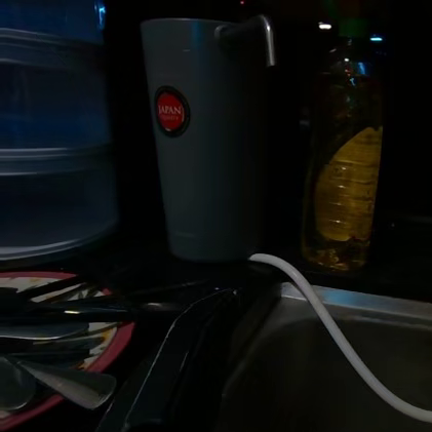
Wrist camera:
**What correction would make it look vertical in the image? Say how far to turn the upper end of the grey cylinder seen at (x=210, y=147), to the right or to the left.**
Turn it right by 6°

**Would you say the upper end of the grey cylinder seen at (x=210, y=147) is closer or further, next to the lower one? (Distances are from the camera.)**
Closer

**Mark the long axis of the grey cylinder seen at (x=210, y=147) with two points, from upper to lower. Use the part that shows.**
(x=198, y=19) and (x=221, y=261)

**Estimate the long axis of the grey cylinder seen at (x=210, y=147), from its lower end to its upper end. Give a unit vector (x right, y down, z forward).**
x=-0.08, y=-0.95, z=-0.30

